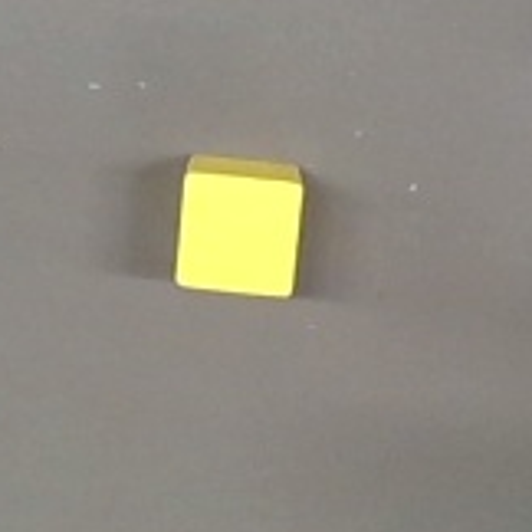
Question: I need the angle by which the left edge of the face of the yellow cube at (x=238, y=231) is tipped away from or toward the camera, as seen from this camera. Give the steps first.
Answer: Normal (right, down, forward): [0.00, 0.23, -0.97]
Result: away by 1 degree

